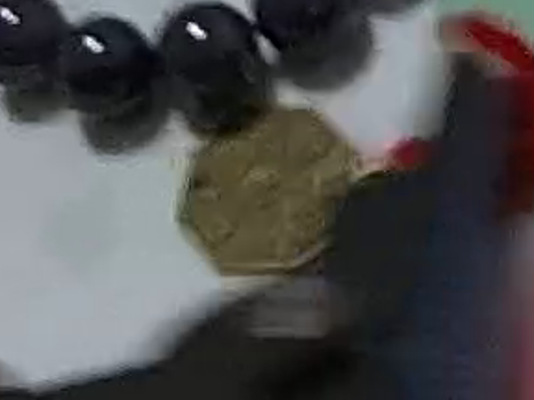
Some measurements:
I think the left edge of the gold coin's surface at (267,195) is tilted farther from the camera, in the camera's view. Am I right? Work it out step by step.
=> Normal (right, down, forward): (-0.32, -0.36, -0.88)
Result: Yes
